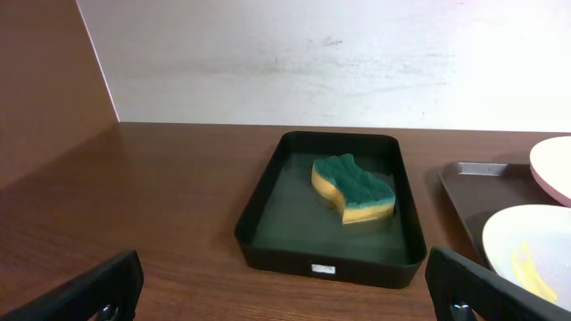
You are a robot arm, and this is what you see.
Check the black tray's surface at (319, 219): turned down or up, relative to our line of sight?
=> up
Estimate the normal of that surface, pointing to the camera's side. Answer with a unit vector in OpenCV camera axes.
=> (-0.04, -0.86, -0.50)
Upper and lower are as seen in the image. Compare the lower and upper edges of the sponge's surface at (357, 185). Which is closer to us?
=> the lower edge
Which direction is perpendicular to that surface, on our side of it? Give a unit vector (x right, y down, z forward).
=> (-0.05, -0.85, -0.52)
